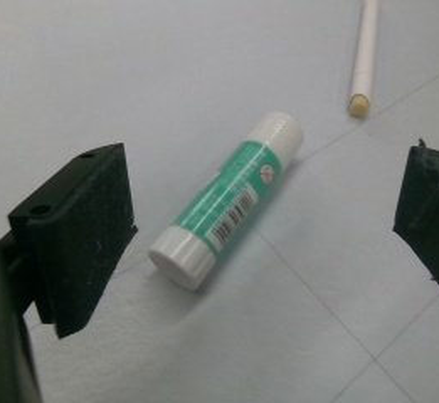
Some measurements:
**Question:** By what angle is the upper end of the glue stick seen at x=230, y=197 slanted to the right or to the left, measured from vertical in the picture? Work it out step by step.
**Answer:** Ends: upper x=294, y=118; lower x=167, y=276
Result: 39° to the right

